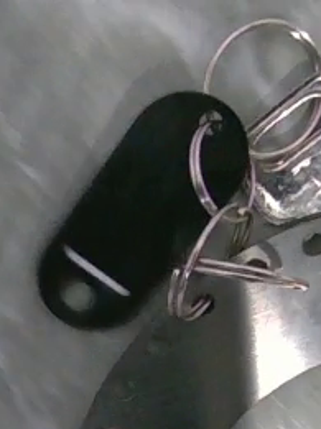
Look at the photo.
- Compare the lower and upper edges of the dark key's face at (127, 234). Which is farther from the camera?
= the lower edge
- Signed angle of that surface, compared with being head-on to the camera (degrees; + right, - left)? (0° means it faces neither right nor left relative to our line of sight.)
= 1
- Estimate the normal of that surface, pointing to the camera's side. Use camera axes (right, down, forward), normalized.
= (0.07, 0.16, -0.99)
